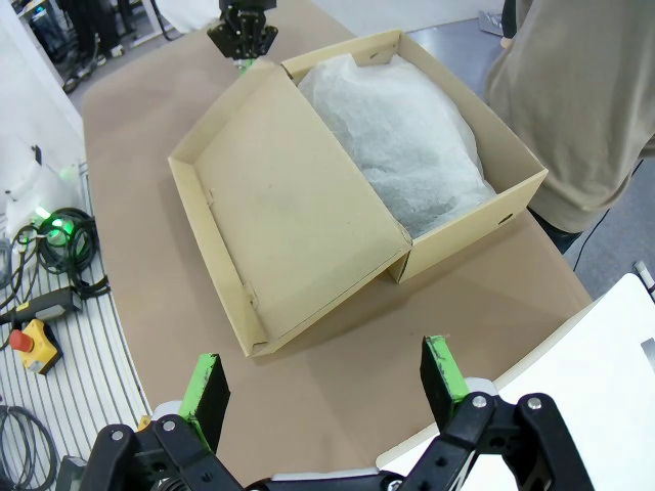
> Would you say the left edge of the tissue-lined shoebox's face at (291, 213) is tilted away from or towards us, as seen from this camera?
Away from us
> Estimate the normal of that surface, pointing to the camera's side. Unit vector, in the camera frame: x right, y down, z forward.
[-0.58, -0.06, -0.81]
